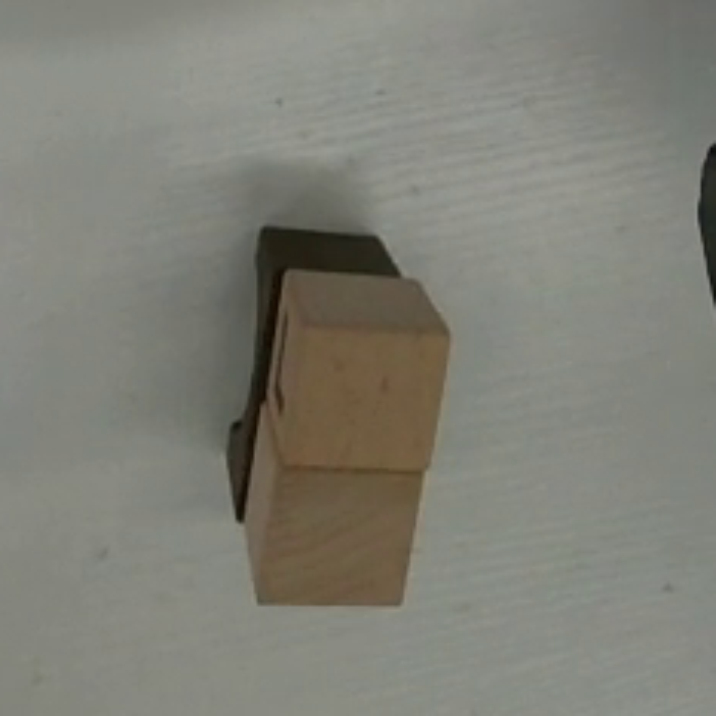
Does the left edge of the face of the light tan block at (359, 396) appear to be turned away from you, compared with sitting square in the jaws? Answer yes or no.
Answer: no
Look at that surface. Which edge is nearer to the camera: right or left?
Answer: the left edge
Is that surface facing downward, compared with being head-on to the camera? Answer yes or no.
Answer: yes
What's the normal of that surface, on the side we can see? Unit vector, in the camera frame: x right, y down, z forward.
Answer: [0.18, 0.41, -0.90]
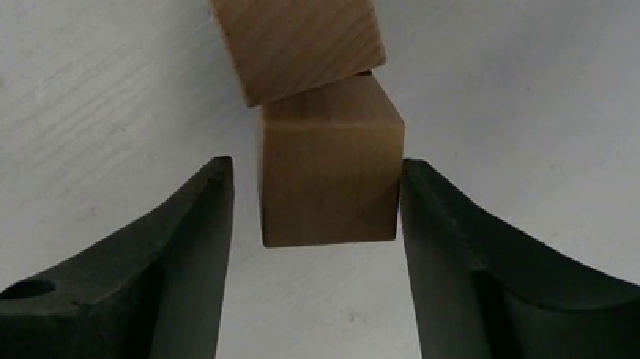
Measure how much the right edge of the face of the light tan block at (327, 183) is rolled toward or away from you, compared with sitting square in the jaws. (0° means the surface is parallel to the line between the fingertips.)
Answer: 0 degrees
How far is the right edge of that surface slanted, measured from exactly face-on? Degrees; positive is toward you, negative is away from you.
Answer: 0
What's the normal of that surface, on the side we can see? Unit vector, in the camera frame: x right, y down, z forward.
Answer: [-0.01, 0.51, -0.86]
